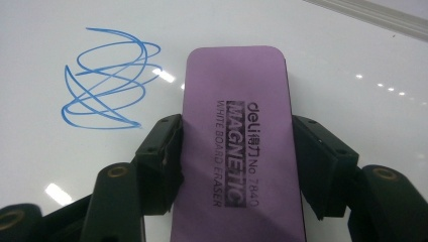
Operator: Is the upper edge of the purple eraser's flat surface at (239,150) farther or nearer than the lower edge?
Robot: farther
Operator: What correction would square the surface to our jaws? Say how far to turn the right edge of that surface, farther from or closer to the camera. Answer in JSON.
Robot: {"turn": "farther", "degrees": 5}
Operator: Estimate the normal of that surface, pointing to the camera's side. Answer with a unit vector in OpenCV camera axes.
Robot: x=-0.08, y=-0.29, z=-0.95
